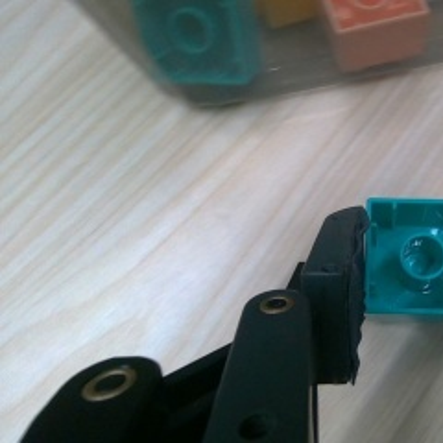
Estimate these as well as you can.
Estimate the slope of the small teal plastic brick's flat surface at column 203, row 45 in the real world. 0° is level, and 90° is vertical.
88 degrees
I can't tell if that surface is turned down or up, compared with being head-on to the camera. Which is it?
down
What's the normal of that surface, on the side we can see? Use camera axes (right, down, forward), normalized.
x=0.10, y=0.93, z=-0.36
